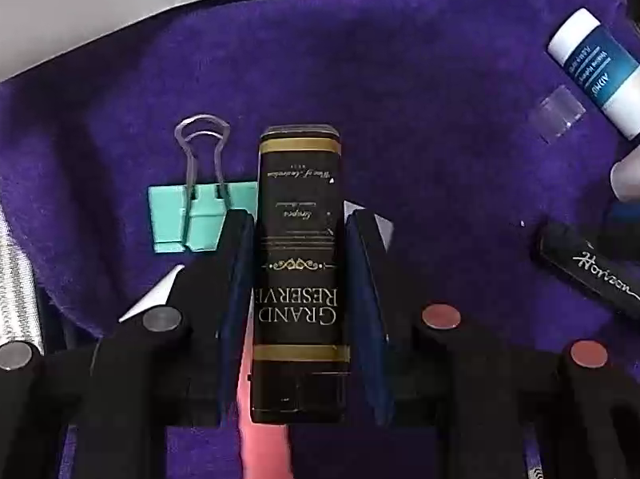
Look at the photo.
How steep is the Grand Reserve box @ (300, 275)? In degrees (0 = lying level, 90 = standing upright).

6 degrees.

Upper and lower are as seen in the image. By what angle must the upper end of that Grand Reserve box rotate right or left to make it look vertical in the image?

0 degrees.

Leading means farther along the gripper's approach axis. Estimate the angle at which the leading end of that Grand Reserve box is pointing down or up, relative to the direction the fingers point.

Up by 45 degrees.

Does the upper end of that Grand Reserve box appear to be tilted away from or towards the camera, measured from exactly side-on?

Away.

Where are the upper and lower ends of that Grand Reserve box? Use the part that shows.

(299, 124) and (300, 424)

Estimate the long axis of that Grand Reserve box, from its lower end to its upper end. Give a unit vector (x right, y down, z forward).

(-0.02, -0.97, 0.23)

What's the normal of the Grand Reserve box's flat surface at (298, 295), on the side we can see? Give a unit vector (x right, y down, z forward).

(-0.01, -0.23, -0.97)

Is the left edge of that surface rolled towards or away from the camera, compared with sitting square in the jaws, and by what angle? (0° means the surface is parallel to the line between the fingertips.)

Away by 4 degrees.

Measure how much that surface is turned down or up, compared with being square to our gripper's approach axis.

Up by 45 degrees.

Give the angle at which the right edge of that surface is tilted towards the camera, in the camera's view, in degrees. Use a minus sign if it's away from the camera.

3

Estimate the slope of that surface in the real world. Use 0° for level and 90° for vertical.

11 degrees.

